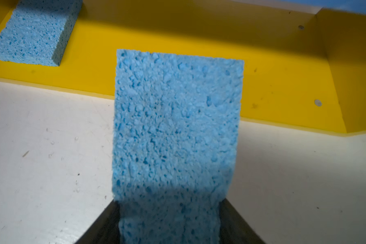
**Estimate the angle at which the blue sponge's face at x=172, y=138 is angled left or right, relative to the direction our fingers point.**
left by 1 deg

